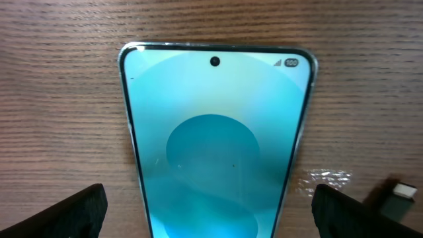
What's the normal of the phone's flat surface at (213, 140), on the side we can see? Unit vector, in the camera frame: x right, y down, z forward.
x=-0.04, y=0.46, z=-0.89
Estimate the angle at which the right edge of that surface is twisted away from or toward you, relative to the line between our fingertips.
2° toward.
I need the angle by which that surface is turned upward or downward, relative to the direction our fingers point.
1° down.
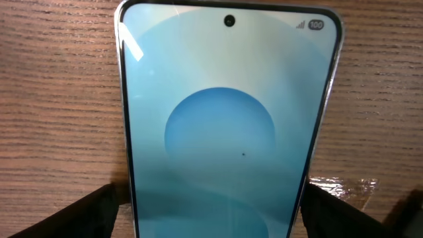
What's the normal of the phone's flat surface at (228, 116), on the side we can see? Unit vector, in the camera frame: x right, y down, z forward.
x=0.02, y=0.33, z=-0.94
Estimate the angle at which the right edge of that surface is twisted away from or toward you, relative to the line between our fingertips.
1° away.
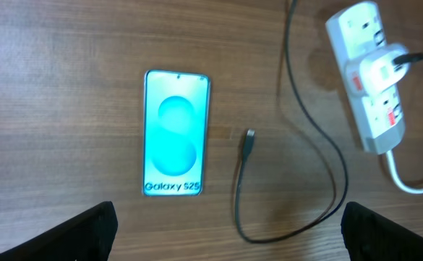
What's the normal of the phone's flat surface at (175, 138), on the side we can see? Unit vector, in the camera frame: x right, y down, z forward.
x=0.14, y=0.18, z=-0.97
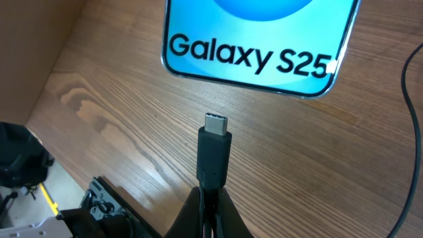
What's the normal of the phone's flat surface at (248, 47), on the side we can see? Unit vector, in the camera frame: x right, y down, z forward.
x=-0.18, y=0.21, z=-0.96
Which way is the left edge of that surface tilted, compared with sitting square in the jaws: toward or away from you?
Away.
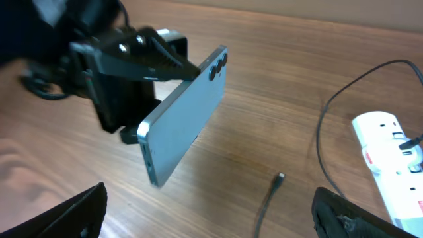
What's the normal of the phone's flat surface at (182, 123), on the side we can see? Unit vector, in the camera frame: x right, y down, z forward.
x=0.91, y=0.29, z=-0.29
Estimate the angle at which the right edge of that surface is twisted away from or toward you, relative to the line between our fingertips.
66° away.
